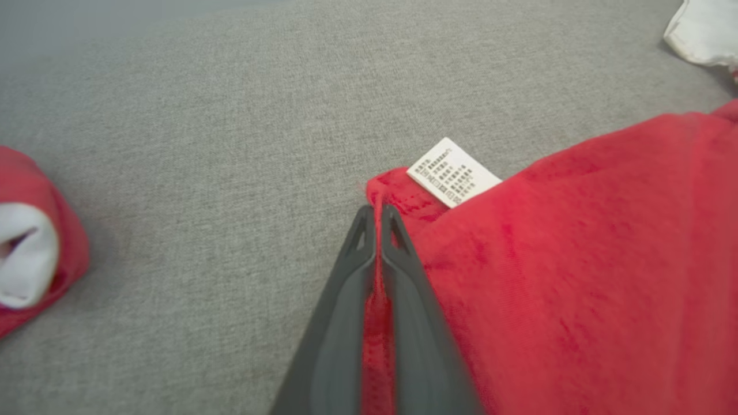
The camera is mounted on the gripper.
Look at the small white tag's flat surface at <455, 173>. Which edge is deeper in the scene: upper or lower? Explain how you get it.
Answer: Normal (right, down, forward): [-0.02, -0.44, -0.90]
Result: upper
